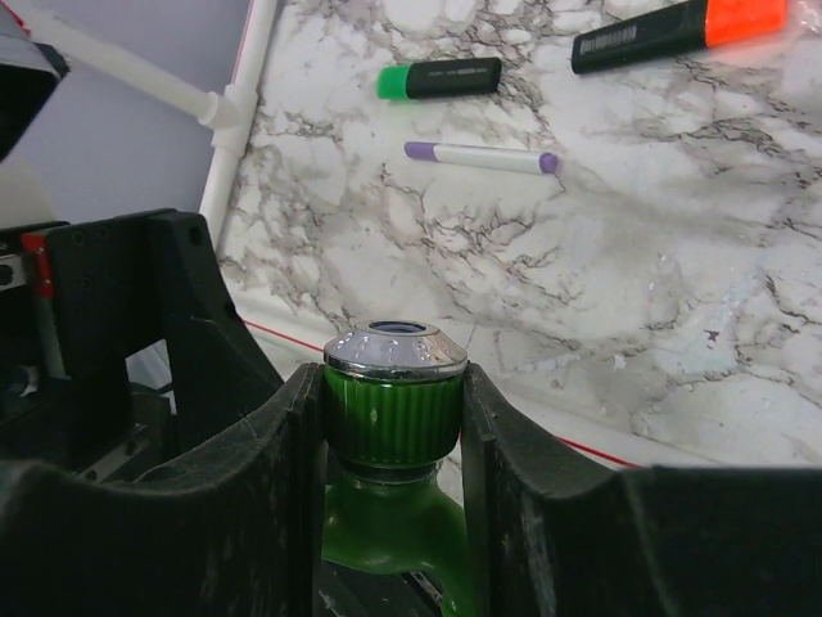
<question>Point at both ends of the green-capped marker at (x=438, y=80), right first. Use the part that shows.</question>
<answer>(x=501, y=74) and (x=376, y=86)</answer>
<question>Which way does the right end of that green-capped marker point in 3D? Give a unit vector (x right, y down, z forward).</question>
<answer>(0.79, 0.18, -0.59)</answer>
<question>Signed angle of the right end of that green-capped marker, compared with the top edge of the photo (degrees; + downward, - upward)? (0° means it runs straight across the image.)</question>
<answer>-6</answer>
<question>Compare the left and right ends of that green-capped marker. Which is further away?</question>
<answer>Left</answer>
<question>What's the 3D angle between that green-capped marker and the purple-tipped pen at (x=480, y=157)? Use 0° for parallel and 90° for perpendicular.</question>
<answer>6°</answer>
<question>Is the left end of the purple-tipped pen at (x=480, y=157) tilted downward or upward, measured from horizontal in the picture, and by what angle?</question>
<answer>6° up</answer>
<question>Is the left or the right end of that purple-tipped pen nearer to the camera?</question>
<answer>Right</answer>
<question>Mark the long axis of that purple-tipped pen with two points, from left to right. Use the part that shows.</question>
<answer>(x=403, y=150) and (x=558, y=165)</answer>
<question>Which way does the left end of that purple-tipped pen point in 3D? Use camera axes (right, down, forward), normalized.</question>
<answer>(-0.73, -0.26, 0.63)</answer>
